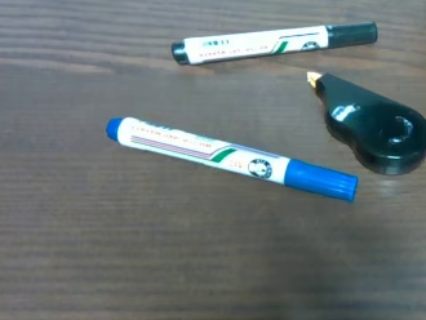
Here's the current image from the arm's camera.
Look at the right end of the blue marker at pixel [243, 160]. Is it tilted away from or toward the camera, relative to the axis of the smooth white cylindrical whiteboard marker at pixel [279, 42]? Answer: toward the camera
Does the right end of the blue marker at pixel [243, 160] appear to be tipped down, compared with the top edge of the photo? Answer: yep
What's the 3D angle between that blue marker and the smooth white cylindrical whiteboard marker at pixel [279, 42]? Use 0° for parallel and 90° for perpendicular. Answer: 33°
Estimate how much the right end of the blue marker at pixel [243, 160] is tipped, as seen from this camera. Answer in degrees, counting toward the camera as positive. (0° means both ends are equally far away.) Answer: 22
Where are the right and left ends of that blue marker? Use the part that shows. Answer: [355, 189] and [107, 125]
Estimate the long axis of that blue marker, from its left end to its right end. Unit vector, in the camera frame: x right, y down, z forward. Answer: (0.89, 0.24, -0.40)
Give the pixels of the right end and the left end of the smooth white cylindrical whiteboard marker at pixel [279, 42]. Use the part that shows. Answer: [377, 32] and [172, 54]
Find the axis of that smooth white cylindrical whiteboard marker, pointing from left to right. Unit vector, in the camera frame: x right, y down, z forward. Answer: (0.97, -0.21, -0.07)
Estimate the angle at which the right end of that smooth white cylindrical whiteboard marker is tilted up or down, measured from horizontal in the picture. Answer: 6° up
